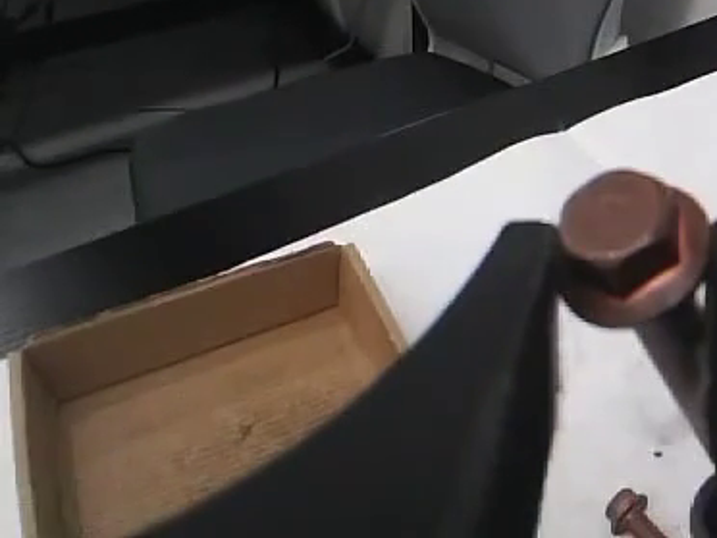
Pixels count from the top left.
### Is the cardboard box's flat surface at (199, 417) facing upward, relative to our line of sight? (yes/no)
yes

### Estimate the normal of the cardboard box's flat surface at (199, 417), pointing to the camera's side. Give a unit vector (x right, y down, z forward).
x=-0.11, y=-0.73, z=-0.68

